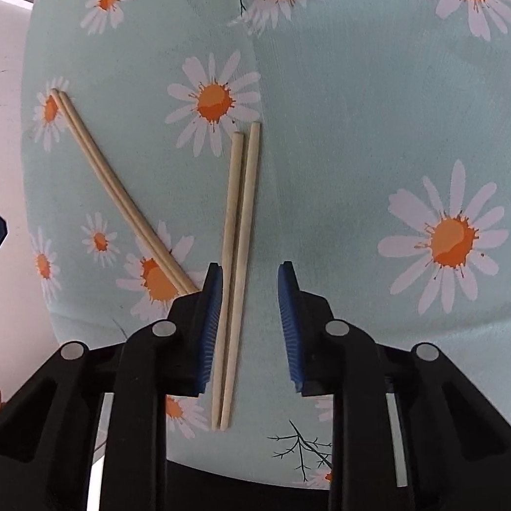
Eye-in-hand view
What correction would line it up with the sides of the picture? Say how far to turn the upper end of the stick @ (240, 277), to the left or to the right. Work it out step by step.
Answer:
Ends: upper (255, 122); lower (224, 430)
Result: Turn it left by 6°
